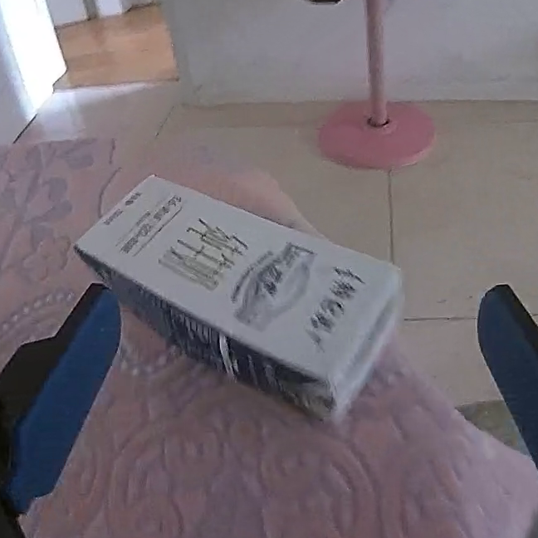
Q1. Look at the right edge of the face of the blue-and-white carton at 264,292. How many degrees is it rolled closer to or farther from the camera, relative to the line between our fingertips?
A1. closer by 8 degrees

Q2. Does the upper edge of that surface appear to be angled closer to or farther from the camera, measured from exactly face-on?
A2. farther

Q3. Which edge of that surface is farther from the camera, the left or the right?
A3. left

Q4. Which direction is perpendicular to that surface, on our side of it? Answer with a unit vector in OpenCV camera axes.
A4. [-0.18, -0.62, -0.76]

